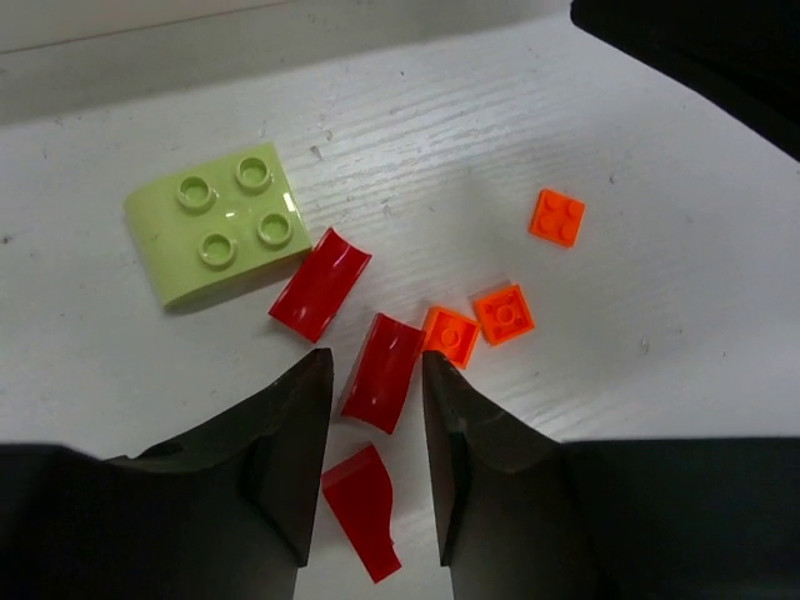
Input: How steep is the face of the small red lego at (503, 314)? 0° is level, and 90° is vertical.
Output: 6°
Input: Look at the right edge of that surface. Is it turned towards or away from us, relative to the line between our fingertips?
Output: away
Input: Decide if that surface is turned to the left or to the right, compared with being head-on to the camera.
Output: right
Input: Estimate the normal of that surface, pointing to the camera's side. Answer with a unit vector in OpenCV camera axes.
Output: x=0.26, y=-0.07, z=-0.96
